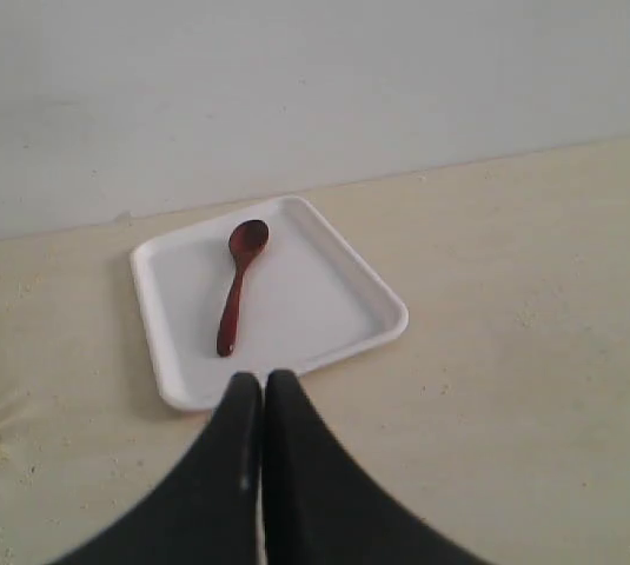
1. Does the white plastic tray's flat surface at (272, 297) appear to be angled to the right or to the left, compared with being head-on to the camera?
To the left.
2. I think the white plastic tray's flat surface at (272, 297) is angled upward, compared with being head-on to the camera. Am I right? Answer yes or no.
Yes.
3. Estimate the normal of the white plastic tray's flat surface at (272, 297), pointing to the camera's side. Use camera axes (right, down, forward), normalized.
[-0.13, -0.80, -0.58]
